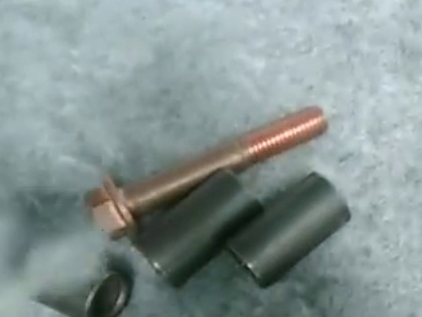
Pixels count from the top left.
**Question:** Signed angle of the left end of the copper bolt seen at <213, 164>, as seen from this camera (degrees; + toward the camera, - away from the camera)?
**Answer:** 8

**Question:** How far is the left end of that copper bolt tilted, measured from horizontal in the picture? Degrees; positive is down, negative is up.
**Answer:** 24

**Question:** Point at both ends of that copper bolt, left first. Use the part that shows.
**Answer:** <93, 218> and <323, 114>

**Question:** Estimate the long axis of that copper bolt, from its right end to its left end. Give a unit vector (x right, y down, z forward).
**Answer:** (-0.89, 0.44, -0.14)

